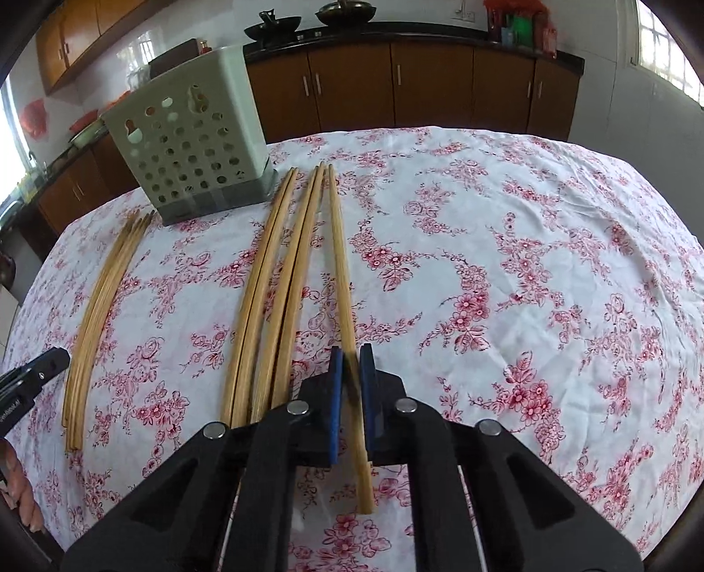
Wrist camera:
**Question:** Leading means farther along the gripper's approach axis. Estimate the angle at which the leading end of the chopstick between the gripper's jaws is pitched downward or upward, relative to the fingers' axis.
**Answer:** 37 deg up

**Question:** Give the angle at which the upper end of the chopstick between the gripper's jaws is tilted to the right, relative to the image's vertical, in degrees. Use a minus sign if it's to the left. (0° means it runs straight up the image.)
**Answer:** -6

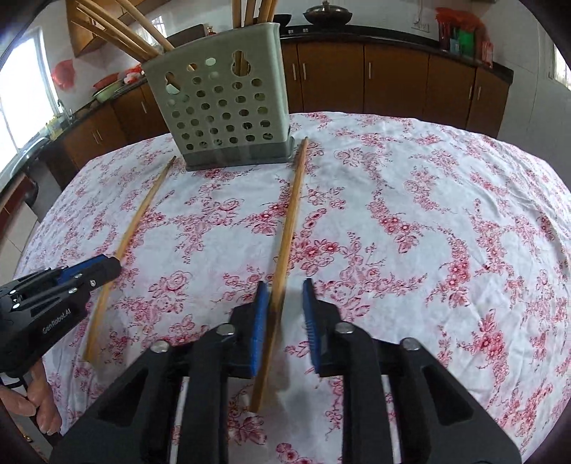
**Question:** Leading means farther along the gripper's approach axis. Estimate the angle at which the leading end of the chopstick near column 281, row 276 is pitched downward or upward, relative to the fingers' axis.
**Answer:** 38 deg up

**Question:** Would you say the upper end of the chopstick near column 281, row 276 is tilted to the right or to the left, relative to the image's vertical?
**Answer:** right

